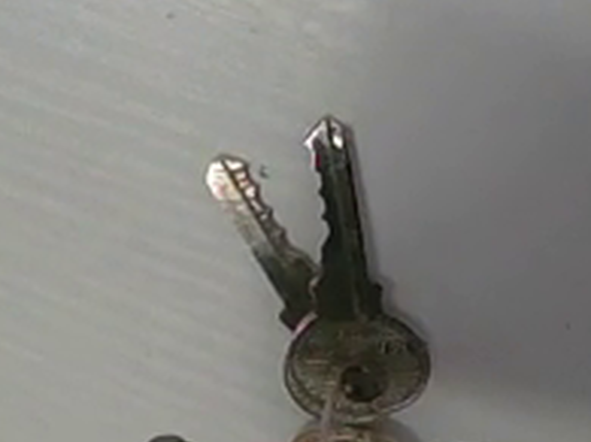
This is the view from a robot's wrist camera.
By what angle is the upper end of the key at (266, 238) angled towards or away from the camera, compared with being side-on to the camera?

Towards the camera by 13 degrees.

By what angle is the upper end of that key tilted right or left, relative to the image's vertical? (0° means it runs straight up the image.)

Left by 33 degrees.

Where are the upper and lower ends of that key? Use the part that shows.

(216, 159) and (316, 316)

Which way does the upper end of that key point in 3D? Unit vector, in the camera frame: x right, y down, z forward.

[-0.52, -0.83, -0.23]

